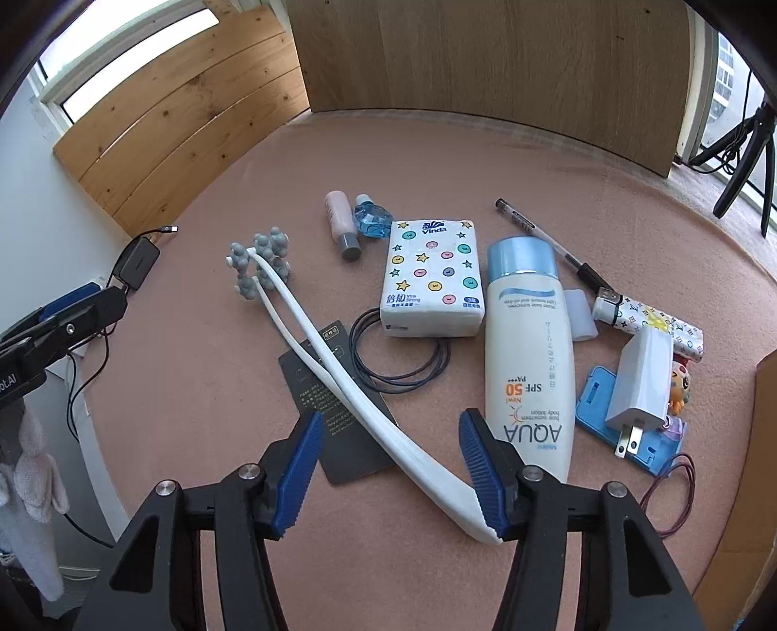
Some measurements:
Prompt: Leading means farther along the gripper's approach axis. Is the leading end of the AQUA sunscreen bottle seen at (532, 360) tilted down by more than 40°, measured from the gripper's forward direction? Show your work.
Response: Ends: upper (515, 236); lower (532, 484)
Axis, lower to upper (right, down, forward): [0.09, -0.90, 0.44]
Fingers: [0.00, -0.19, 0.98]
Result: nope

